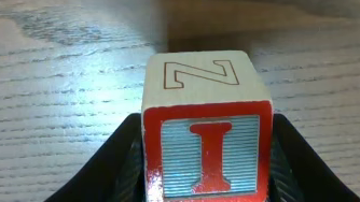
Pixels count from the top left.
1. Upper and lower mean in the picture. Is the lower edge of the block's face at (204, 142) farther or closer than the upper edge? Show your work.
Normal (right, down, forward): (0.06, 0.46, -0.89)
Result: Farther
